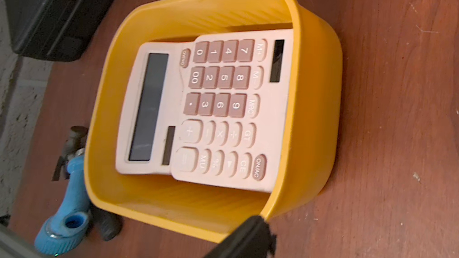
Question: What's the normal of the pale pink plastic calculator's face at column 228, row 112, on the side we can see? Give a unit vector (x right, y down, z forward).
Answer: [-0.76, -0.05, -0.65]

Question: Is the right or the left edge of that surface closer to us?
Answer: the right edge

